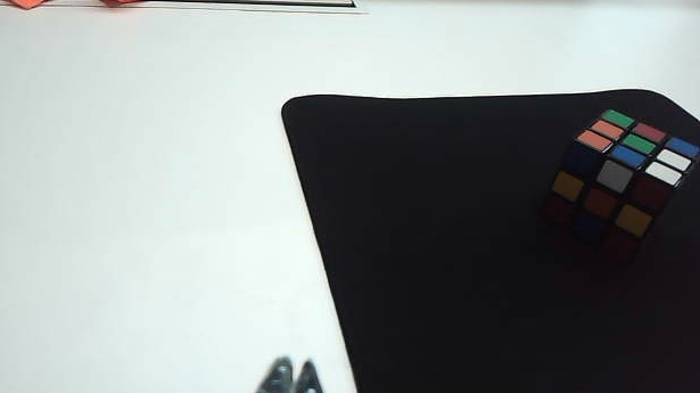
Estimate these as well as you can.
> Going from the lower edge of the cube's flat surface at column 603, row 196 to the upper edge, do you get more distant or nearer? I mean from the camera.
Nearer.
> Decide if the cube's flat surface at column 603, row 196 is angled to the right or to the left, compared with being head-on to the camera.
Left.
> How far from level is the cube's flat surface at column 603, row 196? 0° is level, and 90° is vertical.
90 degrees.
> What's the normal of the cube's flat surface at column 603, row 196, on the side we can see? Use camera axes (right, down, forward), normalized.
x=-0.67, y=0.41, z=-0.62
